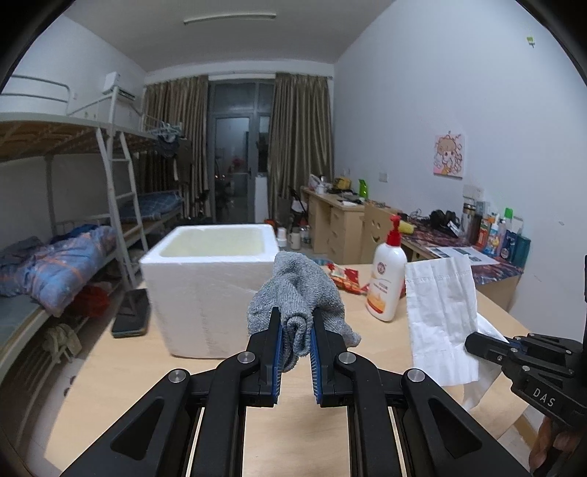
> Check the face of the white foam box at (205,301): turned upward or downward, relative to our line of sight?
Downward.
